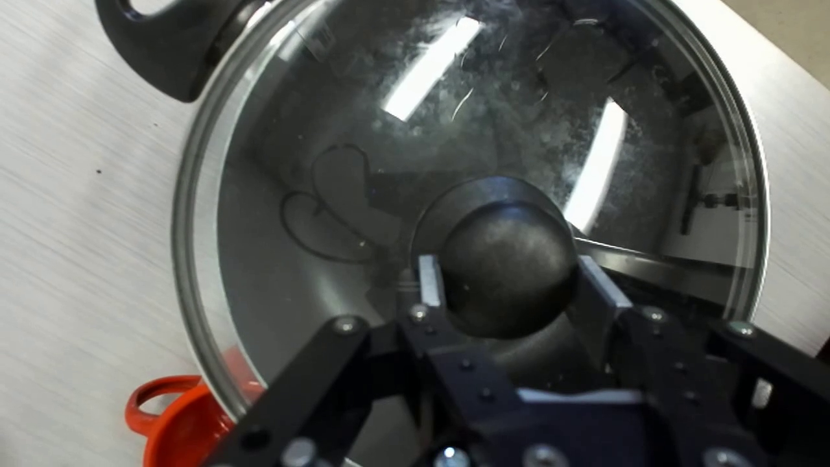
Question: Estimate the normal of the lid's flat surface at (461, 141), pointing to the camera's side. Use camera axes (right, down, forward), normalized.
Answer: x=0.09, y=0.06, z=-0.99

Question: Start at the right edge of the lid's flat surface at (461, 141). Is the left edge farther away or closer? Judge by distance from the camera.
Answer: closer

